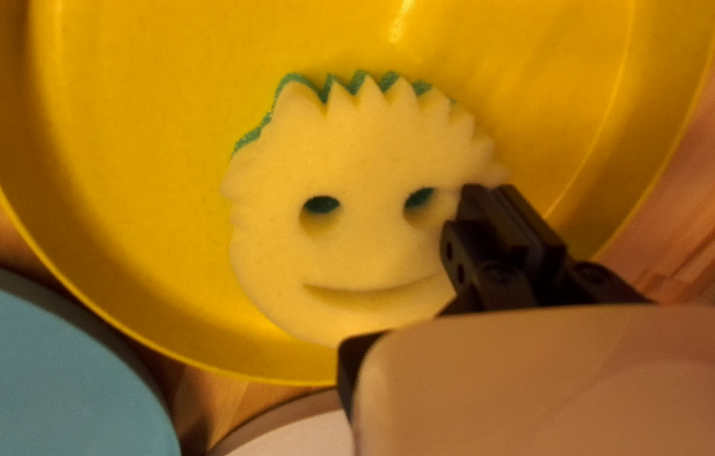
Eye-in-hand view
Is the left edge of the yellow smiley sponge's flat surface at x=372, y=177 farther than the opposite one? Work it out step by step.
Normal (right, down, forward): [0.19, 0.45, -0.87]
Result: No.
